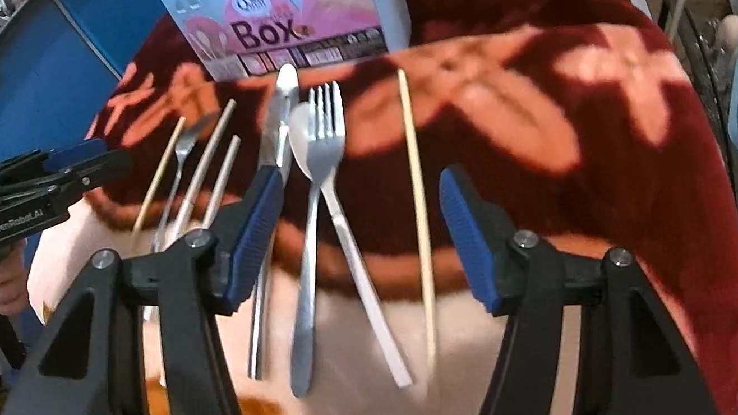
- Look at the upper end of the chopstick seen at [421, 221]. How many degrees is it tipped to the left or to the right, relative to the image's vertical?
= Left by 6°
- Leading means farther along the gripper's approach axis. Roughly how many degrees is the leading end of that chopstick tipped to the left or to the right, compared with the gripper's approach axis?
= Left by 1°
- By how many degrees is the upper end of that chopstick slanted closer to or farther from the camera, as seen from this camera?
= Farther by 26°
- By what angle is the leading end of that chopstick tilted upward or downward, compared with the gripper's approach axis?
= Up by 31°
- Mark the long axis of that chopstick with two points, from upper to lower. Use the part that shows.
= [401, 68] and [434, 372]
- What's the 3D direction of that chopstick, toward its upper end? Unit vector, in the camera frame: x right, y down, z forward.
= x=-0.03, y=-0.91, z=0.41
